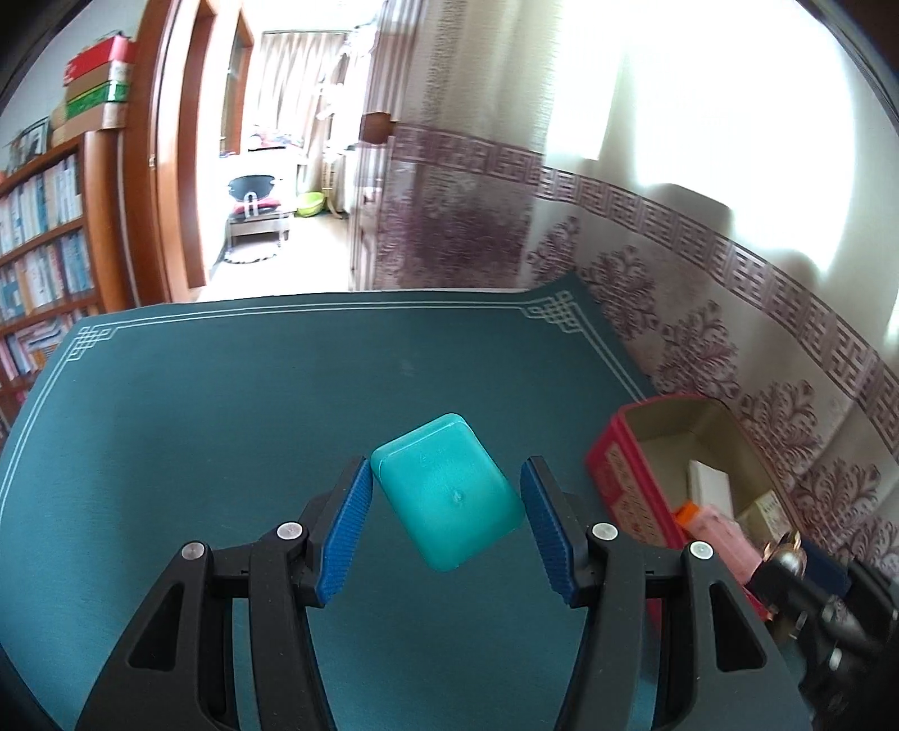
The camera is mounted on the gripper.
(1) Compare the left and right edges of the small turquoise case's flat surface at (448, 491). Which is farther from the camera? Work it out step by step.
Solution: Normal (right, down, forward): [0.14, -0.48, -0.87]
Result: The right edge
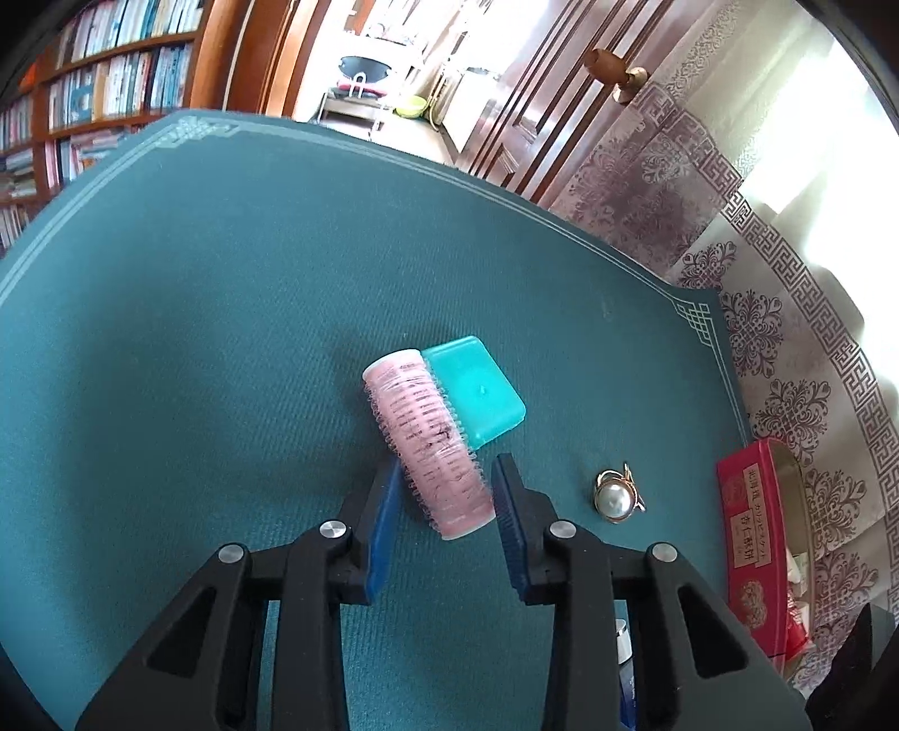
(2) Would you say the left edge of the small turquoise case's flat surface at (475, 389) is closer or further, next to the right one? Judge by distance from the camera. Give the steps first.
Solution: Normal (right, down, forward): [0.40, -0.52, -0.75]
Result: Closer
